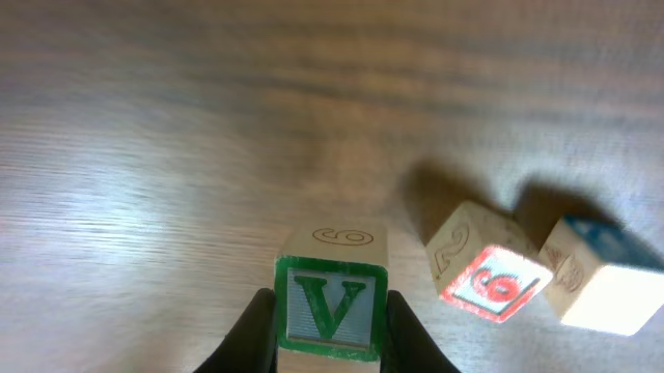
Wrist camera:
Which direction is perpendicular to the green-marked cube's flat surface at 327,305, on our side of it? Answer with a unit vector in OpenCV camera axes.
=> (-0.10, 0.04, -0.99)
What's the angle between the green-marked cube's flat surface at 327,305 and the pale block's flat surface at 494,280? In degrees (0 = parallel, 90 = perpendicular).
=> 22 deg
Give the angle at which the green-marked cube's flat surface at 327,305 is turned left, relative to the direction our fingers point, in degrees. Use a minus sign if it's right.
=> 6
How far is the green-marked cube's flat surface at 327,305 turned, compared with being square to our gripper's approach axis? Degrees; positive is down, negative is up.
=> -23
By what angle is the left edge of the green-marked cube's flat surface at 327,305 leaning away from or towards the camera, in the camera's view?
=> away by 7 deg
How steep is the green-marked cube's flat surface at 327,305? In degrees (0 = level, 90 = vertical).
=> 26 deg
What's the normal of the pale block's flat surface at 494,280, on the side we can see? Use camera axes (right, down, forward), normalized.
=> (-0.08, 0.41, -0.91)
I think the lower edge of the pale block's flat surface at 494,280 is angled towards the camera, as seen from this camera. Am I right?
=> nope
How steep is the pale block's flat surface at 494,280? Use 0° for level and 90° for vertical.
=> 4 deg
